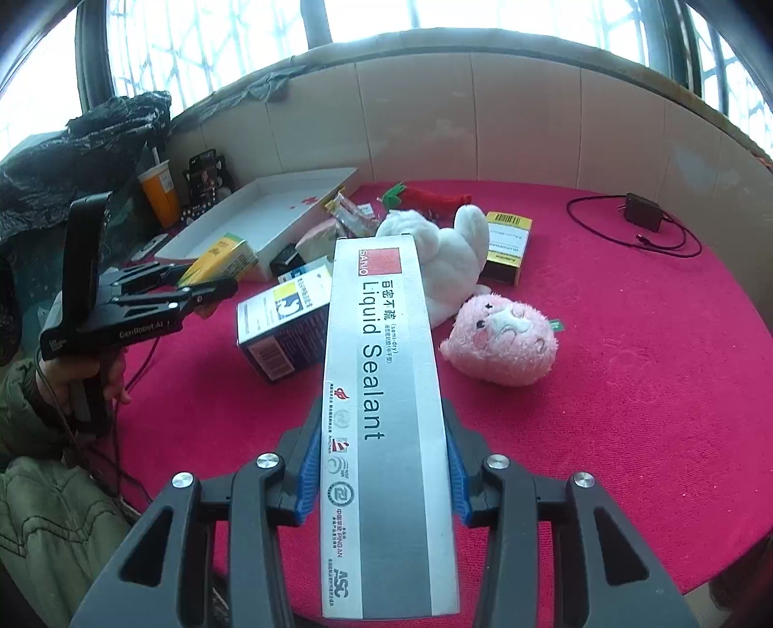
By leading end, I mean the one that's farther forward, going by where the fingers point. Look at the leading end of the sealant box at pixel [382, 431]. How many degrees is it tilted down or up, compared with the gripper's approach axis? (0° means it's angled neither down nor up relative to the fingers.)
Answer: up by 36 degrees
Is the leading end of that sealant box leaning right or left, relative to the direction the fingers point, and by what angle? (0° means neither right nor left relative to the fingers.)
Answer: left by 3 degrees
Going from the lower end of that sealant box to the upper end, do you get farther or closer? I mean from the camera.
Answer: farther
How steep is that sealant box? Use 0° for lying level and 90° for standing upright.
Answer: 6 degrees
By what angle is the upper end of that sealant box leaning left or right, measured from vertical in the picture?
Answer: left by 3 degrees
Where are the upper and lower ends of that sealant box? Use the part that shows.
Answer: [374, 236] and [391, 619]
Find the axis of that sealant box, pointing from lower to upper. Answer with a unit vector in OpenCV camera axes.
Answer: [-0.05, -0.74, 0.67]
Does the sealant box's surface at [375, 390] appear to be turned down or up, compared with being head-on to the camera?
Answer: up
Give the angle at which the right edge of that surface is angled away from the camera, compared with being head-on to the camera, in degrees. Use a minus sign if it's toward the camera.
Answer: -3
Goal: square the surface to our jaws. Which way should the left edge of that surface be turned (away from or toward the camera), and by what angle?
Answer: turn it toward the camera by 2 degrees
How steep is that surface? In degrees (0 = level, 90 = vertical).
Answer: 9 degrees
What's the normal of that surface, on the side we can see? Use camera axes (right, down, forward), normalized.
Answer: [-0.02, -0.65, -0.76]
